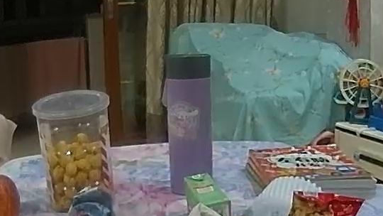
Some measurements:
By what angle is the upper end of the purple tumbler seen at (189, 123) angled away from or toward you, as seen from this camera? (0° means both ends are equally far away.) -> Toward by 11°
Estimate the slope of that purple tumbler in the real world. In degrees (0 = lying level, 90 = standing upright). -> 89°
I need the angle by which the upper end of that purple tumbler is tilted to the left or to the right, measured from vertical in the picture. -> 0°
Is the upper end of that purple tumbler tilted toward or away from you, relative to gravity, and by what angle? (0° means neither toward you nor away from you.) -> 0°
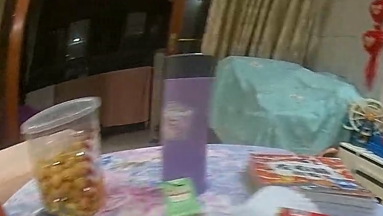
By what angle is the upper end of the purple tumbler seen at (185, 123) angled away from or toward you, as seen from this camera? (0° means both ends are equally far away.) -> Toward by 9°
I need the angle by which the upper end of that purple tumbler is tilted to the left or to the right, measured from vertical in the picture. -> Right by 3°
